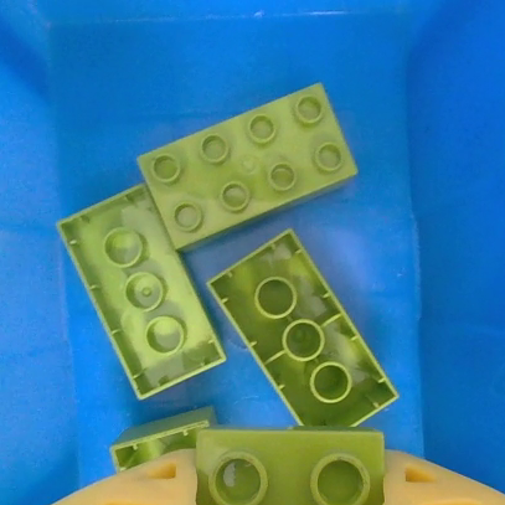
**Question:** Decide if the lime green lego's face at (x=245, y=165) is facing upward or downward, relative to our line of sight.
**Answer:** upward

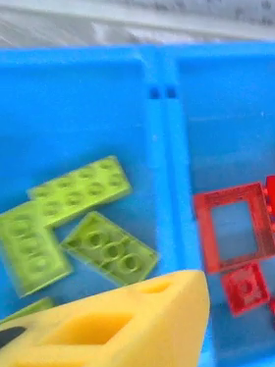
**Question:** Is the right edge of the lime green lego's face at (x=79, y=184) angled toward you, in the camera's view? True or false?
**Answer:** true

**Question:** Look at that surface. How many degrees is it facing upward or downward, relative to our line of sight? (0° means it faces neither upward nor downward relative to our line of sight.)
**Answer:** upward by 14°

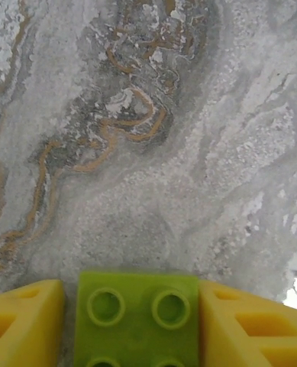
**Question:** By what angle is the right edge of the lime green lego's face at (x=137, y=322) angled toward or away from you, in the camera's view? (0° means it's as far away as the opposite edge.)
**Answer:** away from me by 1°

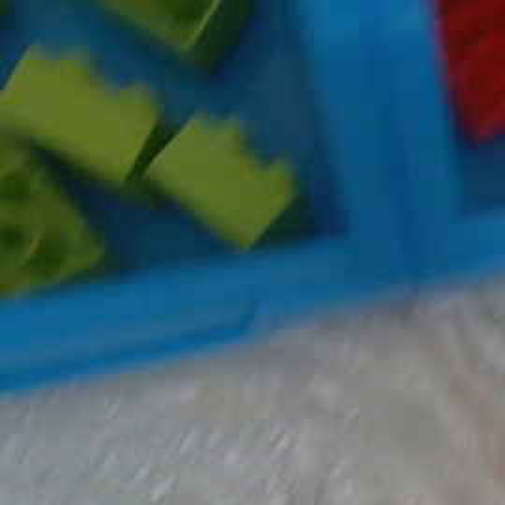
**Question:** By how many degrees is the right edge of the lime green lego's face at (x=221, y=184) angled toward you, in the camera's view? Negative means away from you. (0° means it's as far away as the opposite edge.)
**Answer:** 14

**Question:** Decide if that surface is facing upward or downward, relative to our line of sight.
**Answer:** upward

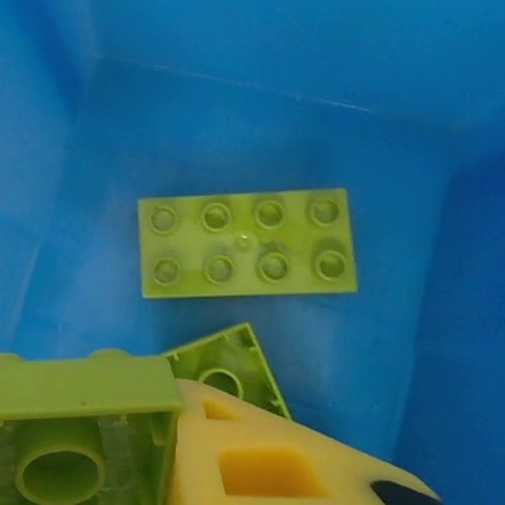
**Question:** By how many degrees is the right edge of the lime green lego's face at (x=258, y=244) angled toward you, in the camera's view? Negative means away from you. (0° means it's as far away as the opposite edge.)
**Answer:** -9

